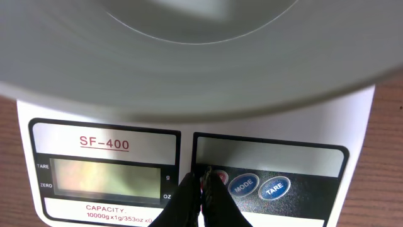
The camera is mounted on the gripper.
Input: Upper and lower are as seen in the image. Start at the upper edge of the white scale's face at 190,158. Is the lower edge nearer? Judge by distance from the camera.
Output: no
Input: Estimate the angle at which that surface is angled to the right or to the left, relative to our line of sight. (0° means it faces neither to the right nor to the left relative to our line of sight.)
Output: left by 6 deg
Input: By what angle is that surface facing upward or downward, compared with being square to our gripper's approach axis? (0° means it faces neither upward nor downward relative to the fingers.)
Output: up by 11 deg
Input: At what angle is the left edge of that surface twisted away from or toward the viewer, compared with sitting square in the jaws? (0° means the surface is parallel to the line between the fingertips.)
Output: away by 2 deg
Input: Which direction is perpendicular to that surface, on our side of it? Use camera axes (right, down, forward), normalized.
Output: [-0.05, 0.26, -0.97]
